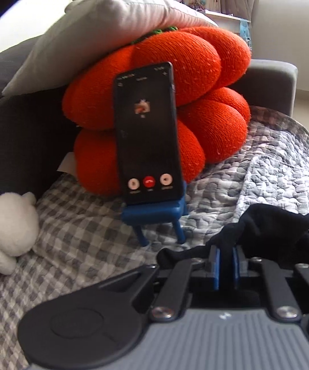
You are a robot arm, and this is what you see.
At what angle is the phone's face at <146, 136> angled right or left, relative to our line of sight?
19 degrees left

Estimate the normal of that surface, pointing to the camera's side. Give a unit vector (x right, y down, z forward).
(-0.29, 0.11, -0.95)

